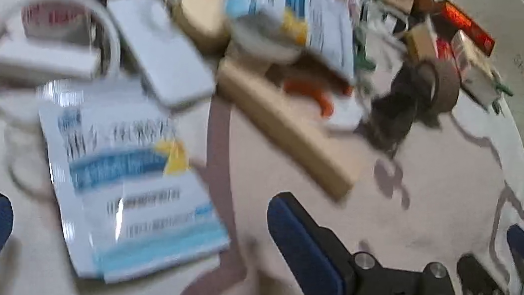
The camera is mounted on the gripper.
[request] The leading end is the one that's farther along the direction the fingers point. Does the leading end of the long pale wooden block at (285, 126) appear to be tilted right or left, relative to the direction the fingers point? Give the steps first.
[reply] Ends: left (217, 66); right (349, 190)
Axis, right to left (right, down, forward): x=-0.72, y=-0.68, z=0.10
Fingers: x=-0.38, y=-0.38, z=0.84
Result: Left.
